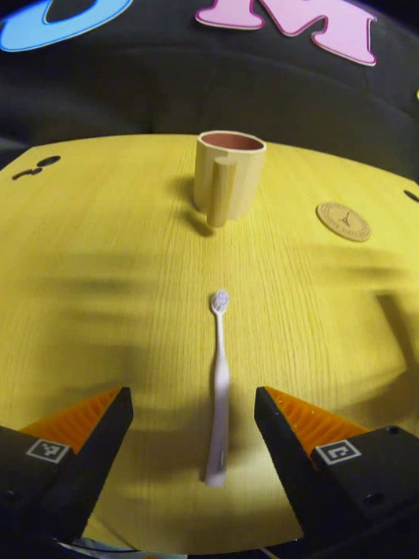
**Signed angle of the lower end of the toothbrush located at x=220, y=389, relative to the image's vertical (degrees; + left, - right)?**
1

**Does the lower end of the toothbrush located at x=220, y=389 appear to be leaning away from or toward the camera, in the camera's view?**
toward

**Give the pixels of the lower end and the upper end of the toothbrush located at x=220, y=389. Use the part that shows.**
x=217, y=486 and x=219, y=290

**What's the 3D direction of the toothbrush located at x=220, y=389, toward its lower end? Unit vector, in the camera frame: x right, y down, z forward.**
(0.00, 0.78, -0.62)

